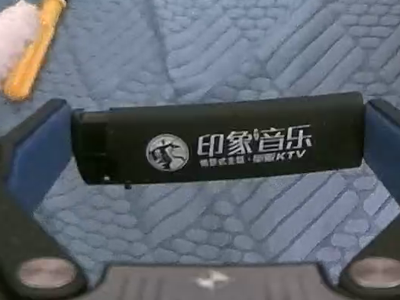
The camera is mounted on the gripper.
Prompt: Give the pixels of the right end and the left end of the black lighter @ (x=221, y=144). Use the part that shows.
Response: (x=369, y=129) and (x=72, y=152)

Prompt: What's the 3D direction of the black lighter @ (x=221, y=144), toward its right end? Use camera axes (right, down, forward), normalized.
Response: x=1.00, y=-0.07, z=-0.03

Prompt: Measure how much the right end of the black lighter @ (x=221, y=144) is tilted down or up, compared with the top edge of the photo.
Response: 4 degrees up

